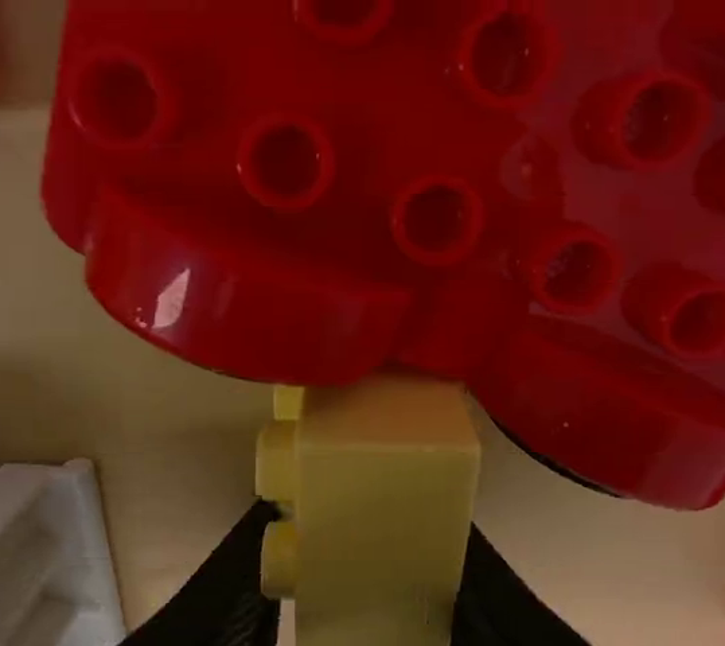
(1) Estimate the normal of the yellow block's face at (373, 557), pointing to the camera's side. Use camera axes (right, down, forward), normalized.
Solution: (0.04, 0.31, -0.95)
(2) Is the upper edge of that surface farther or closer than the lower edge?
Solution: Closer
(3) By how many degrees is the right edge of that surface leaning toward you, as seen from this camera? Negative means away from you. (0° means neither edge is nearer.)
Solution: -4
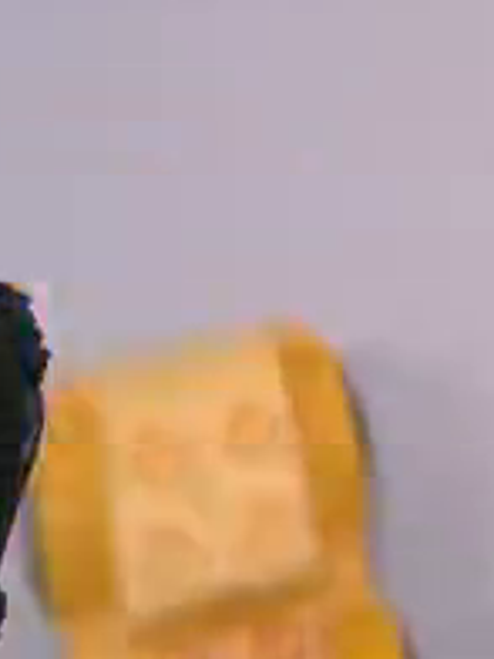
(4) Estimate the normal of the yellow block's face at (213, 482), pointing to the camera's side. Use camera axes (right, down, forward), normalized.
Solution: (0.03, -0.34, -0.94)
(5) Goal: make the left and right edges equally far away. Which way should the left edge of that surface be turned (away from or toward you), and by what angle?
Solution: Turn it away from me by 1 degree
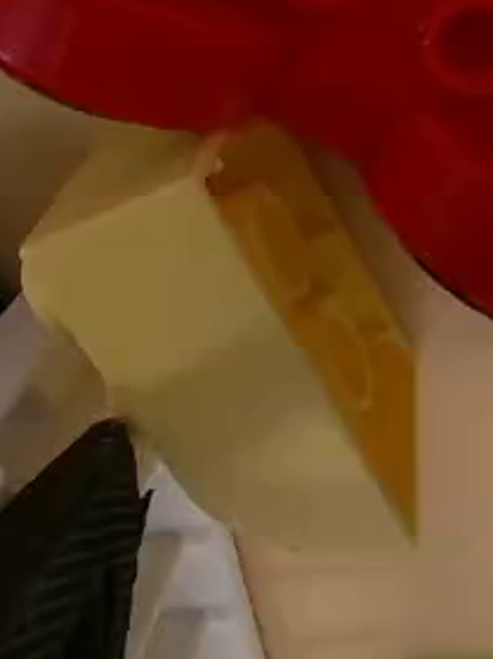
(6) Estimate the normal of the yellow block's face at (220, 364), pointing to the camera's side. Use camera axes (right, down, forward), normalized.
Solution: (-0.17, 0.56, -0.81)
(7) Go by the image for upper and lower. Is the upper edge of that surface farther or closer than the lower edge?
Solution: Closer
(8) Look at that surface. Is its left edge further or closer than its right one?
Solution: Further
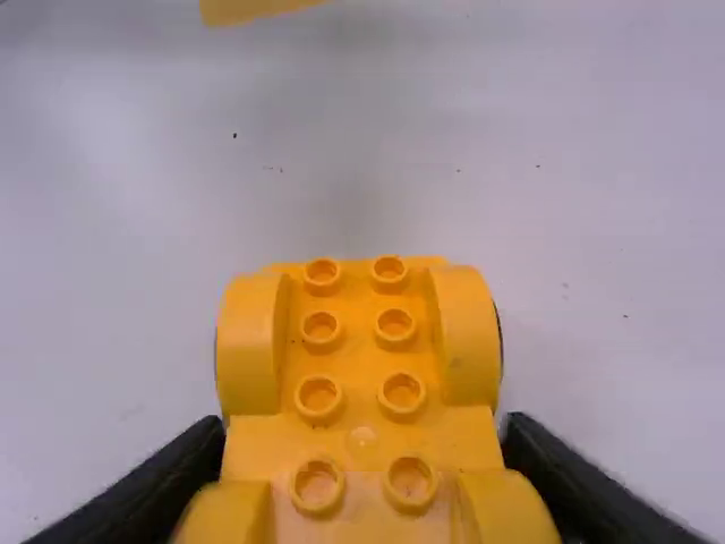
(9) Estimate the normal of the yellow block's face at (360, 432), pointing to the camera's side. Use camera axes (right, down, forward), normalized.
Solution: (-0.05, -0.65, -0.76)
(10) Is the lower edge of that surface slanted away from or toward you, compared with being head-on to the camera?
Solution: Toward me
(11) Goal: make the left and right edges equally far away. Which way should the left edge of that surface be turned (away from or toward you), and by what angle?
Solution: Turn it toward me by 3 degrees
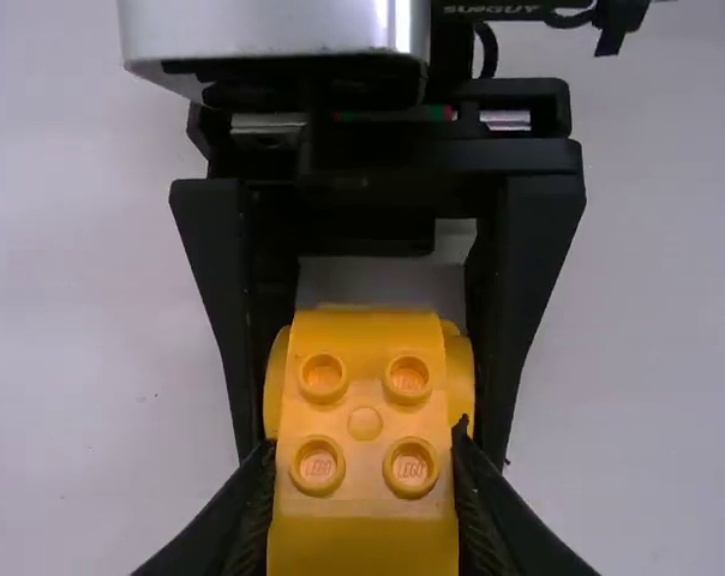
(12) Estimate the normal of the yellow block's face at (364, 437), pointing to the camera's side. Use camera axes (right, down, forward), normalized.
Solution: (-0.01, -0.47, -0.88)
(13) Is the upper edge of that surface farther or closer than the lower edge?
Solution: Farther
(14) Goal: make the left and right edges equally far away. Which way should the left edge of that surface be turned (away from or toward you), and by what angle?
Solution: 0 degrees
